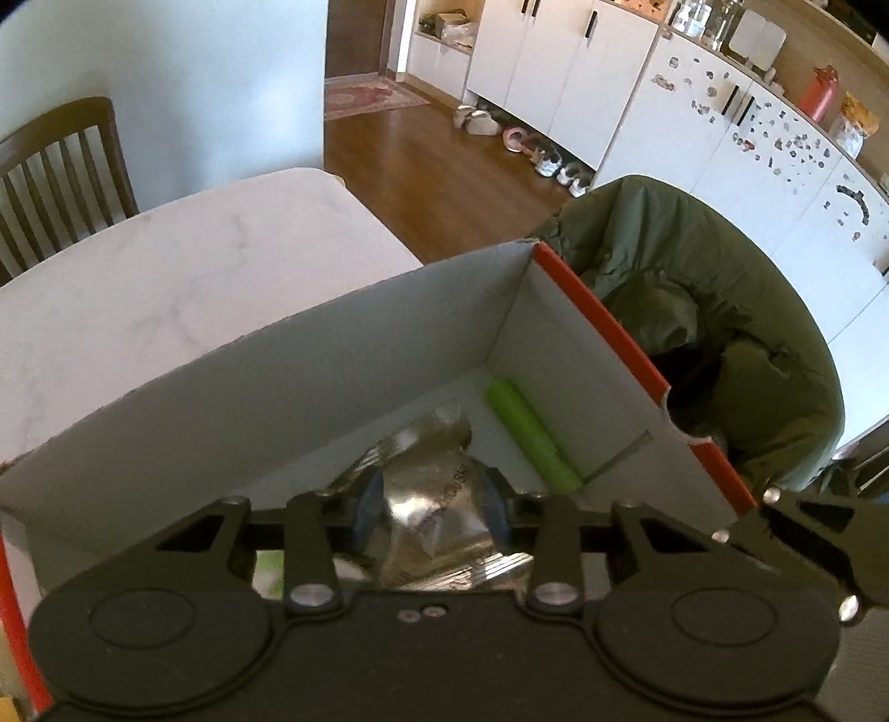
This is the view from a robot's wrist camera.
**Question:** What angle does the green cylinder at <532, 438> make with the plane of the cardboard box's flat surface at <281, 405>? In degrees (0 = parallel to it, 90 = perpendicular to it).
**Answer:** 85°

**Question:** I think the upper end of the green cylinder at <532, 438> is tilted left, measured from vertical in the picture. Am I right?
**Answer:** Yes

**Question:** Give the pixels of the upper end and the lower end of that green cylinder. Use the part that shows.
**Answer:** <492, 381> and <571, 496>

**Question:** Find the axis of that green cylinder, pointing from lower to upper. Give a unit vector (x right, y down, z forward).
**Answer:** (-0.52, -0.77, 0.38)

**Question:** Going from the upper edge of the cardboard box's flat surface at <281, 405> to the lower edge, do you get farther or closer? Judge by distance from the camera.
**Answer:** Farther

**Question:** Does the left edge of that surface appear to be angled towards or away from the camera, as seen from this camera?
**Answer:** Towards the camera

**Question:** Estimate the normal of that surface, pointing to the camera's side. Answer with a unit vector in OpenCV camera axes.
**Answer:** (0.56, 0.71, -0.42)

